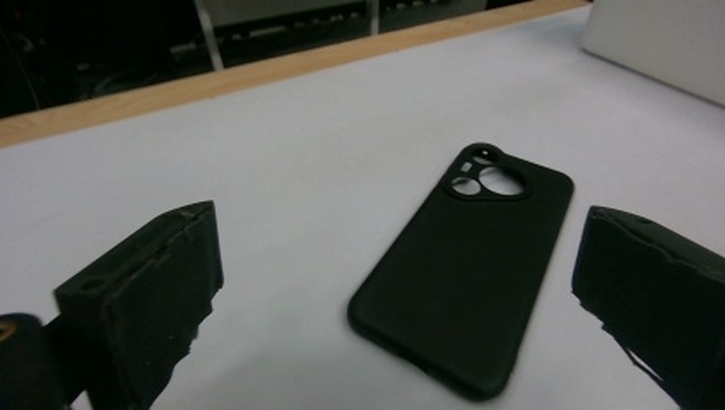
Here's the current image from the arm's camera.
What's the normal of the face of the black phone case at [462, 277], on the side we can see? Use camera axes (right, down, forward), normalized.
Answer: (0.01, -0.70, -0.71)
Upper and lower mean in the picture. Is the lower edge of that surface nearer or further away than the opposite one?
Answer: Nearer
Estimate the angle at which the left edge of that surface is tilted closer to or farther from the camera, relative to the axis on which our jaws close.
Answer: Closer by 1 degree
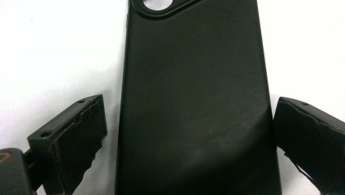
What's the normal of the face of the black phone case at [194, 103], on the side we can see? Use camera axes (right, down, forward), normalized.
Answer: (-0.06, -0.19, -0.98)
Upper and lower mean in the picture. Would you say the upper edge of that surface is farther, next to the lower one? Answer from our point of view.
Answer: Yep
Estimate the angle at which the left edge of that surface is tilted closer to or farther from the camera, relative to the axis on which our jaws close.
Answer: Farther by 3 degrees
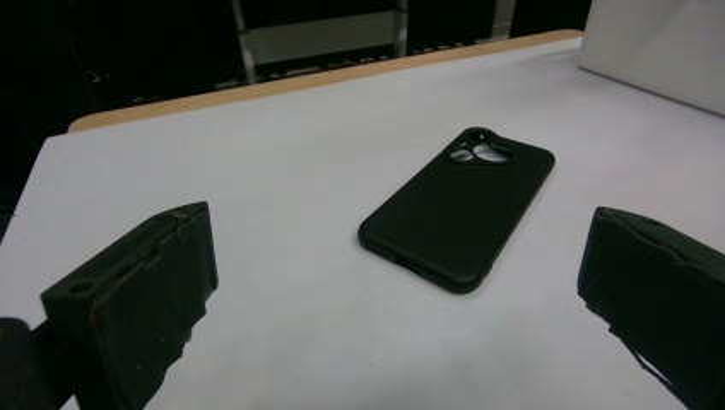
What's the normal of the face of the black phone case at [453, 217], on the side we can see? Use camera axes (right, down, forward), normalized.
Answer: (0.00, -0.77, -0.63)
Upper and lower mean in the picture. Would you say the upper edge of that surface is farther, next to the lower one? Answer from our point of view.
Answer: Yep
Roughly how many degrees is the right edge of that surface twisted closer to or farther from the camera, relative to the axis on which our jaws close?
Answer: 0 degrees
